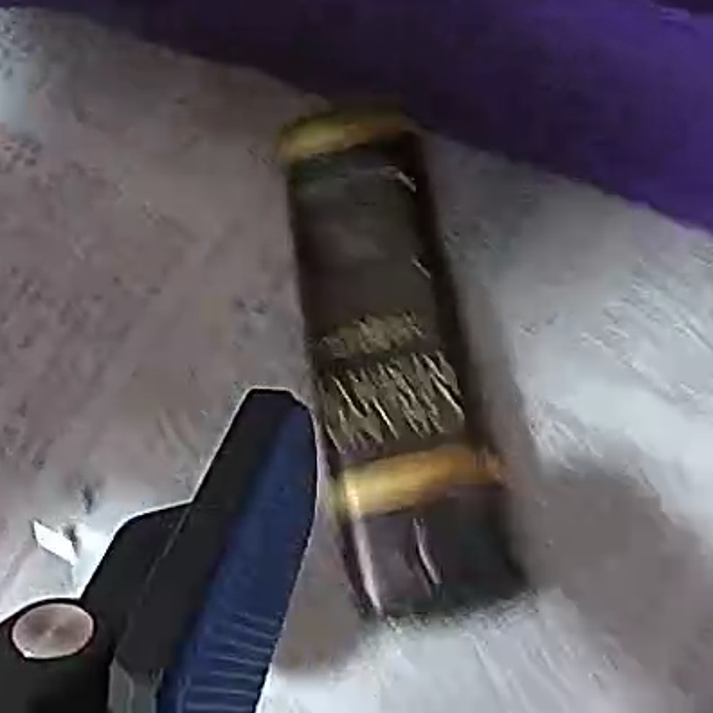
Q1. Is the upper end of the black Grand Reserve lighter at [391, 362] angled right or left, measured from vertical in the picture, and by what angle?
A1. 12 deg left.

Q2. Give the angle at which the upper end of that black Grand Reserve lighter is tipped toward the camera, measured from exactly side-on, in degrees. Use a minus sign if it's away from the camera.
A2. -23

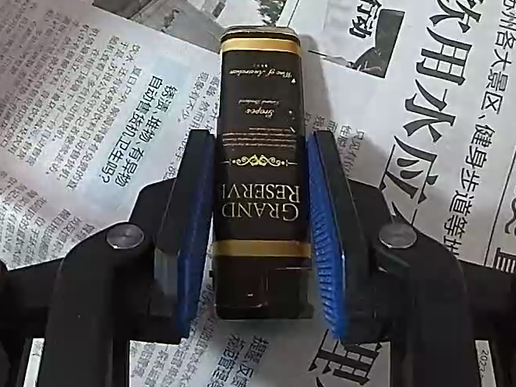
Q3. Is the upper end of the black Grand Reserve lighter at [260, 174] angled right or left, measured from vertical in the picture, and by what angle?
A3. 1 deg left.

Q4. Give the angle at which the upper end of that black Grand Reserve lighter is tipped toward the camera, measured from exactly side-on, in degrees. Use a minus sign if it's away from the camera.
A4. -14

